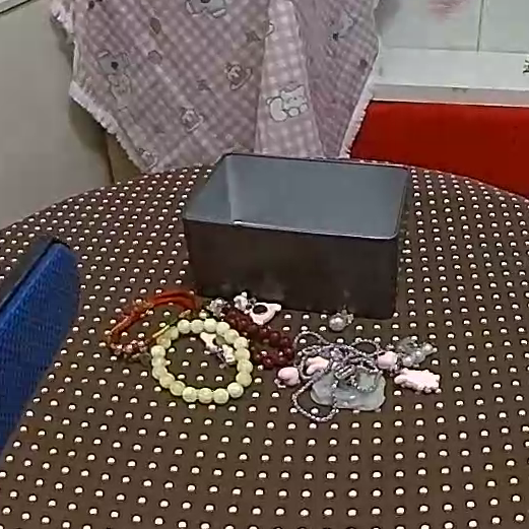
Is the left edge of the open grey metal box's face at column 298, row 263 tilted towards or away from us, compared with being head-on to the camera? Away.
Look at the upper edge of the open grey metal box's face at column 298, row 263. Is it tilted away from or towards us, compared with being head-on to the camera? Towards.
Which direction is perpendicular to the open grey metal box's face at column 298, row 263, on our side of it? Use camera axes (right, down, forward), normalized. [-0.29, 0.60, -0.75]
